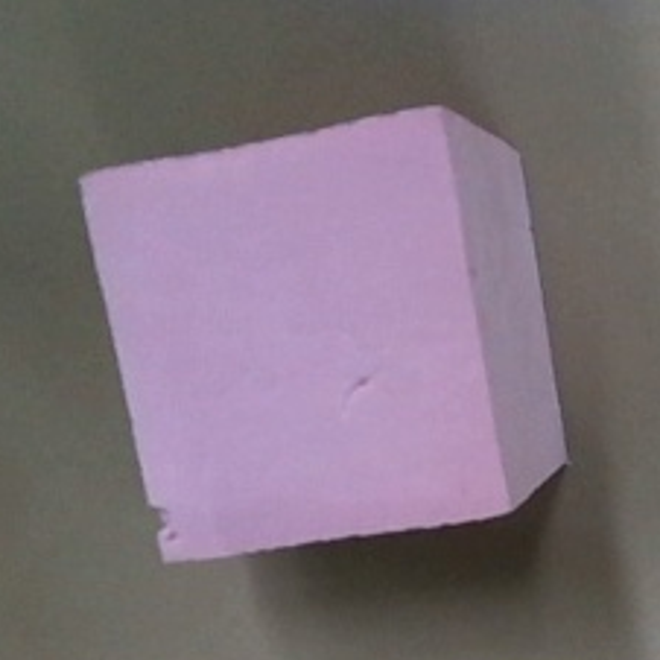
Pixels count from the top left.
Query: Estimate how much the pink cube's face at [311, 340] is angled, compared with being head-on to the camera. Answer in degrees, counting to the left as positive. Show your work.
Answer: Normal (right, down, forward): x=-0.36, y=0.04, z=-0.93
Result: 22
